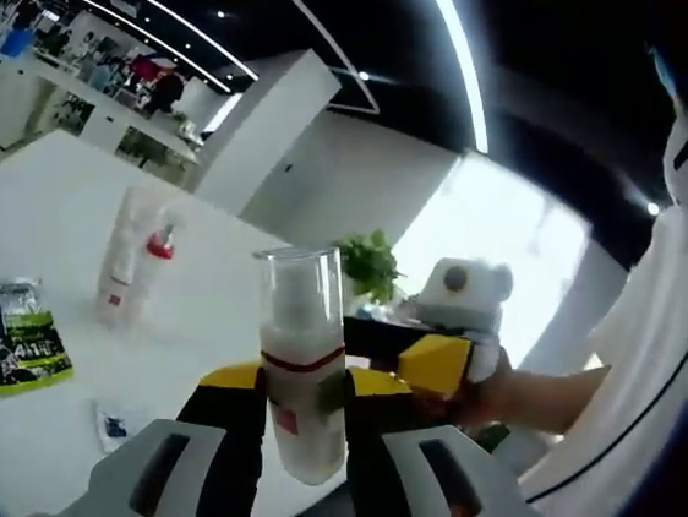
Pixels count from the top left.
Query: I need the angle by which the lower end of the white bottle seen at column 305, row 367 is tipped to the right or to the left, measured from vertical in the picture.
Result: right by 3°
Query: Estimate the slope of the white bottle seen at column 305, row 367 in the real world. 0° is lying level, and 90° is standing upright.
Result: 51°
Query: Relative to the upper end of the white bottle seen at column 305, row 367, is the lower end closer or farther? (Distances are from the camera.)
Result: farther
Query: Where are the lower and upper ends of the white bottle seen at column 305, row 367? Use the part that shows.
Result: column 312, row 484 and column 299, row 247
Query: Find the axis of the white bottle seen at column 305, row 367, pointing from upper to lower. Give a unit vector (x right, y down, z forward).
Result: (0.02, 0.99, 0.13)
